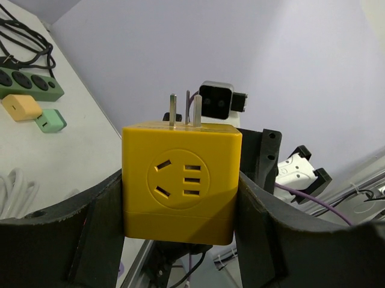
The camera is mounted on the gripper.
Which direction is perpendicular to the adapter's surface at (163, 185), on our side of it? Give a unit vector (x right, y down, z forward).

(-0.03, 0.16, -0.99)

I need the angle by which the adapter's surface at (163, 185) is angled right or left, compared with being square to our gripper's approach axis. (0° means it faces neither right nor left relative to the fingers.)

Left by 2°

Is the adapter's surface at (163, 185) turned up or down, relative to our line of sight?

Down

